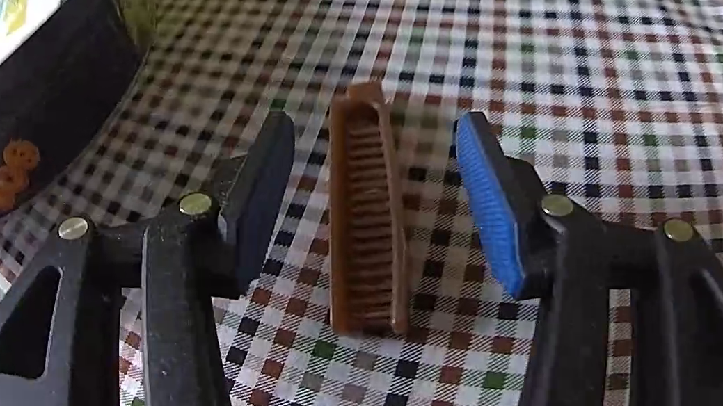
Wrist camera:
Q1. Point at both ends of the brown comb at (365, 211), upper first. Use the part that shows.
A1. (360, 84) and (371, 336)

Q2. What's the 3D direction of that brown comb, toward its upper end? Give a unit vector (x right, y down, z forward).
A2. x=-0.03, y=-0.90, z=0.43

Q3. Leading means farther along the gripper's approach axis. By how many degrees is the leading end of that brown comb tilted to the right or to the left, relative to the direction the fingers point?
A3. 3 deg left.

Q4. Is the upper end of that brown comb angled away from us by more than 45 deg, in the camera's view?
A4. No.

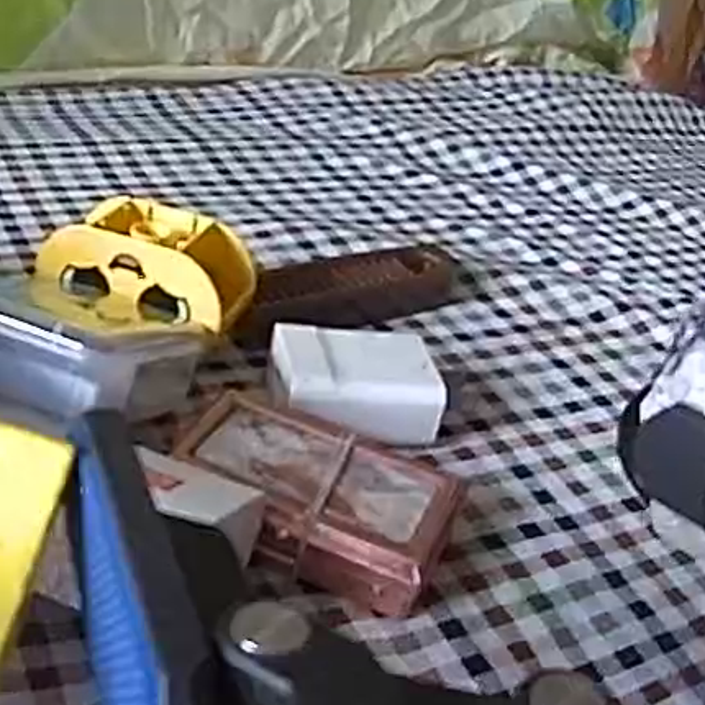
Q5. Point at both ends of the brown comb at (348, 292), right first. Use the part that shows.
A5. (471, 272) and (224, 309)

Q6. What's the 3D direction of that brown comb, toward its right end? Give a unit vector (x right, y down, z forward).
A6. x=0.78, y=-0.13, z=0.61

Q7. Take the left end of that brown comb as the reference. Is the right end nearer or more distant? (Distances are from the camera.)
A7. More distant.

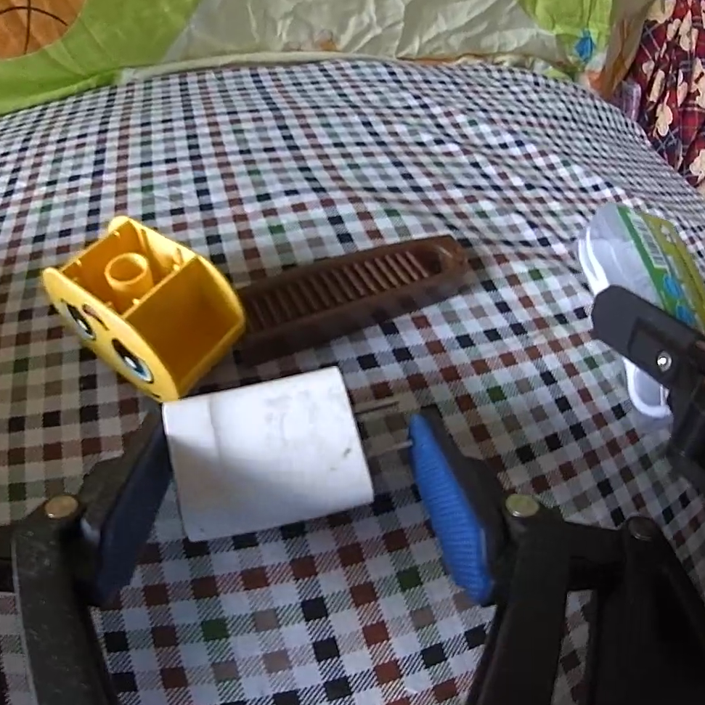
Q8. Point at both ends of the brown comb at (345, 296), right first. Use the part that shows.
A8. (467, 254) and (221, 337)

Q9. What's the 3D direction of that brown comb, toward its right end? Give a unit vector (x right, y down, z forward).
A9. x=0.84, y=-0.33, z=0.43

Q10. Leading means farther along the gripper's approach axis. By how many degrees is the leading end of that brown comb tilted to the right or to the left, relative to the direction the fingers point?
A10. 66 deg right.

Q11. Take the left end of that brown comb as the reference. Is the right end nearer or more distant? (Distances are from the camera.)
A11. More distant.

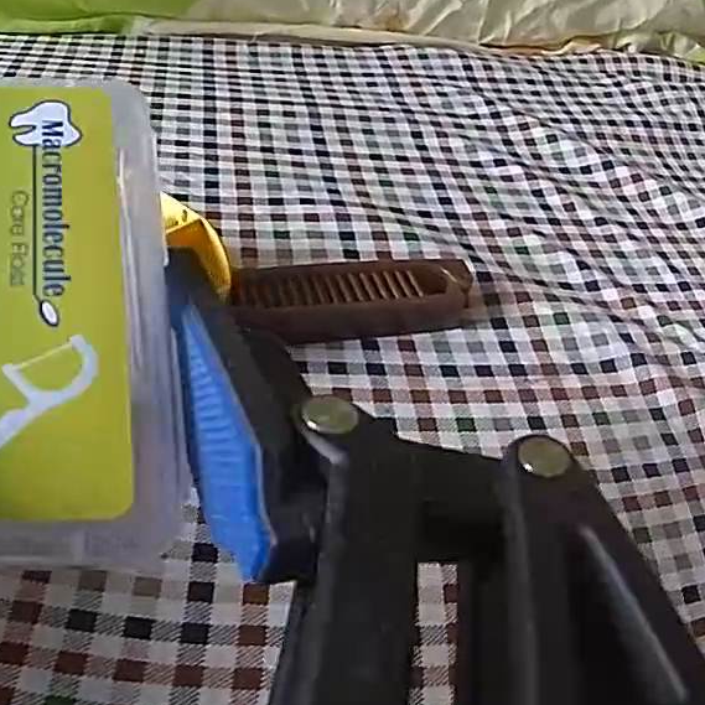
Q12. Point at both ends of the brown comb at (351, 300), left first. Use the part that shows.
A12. (228, 304) and (472, 292)

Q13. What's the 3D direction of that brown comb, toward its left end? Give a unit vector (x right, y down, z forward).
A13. x=-0.91, y=0.03, z=-0.40

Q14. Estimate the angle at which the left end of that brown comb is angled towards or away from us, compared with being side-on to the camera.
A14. 24 deg towards.

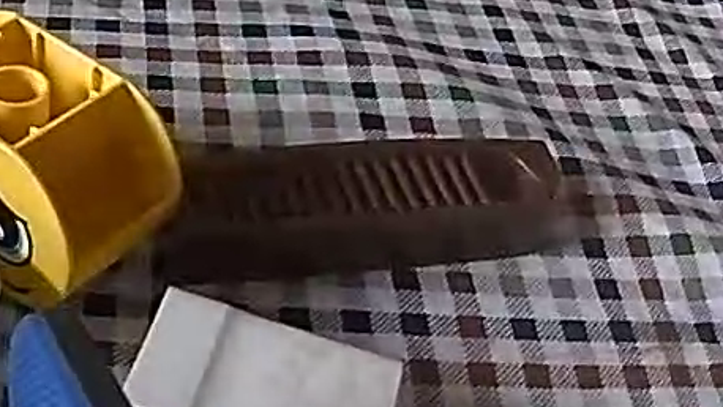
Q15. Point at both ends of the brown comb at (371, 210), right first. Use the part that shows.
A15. (593, 189) and (144, 223)

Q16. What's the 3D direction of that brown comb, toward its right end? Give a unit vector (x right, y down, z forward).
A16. x=0.91, y=-0.04, z=0.41

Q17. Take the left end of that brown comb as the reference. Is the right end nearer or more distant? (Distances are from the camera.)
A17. More distant.

